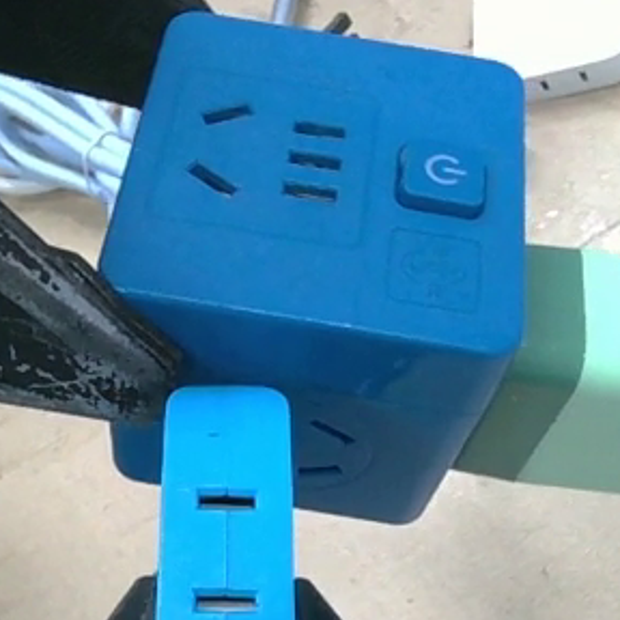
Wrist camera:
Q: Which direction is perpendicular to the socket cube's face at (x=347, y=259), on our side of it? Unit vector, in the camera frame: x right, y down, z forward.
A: (0.13, -0.58, -0.80)
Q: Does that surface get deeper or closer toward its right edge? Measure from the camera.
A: Deeper
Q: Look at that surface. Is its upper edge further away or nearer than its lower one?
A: Further away
